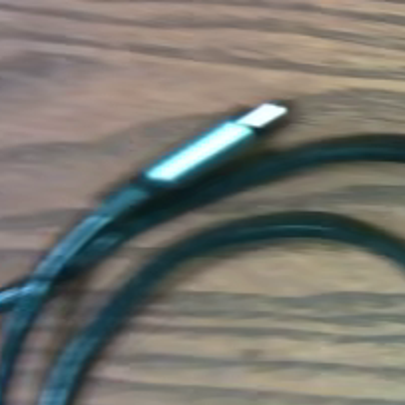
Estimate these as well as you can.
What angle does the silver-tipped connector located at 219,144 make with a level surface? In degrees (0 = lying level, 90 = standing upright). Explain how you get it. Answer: Ends: right 286,105; left 148,184
Axis, left to right (right, down, forward): (0.69, -0.44, -0.57)
Up: (-0.68, -0.14, -0.72)
Result: 0 degrees.
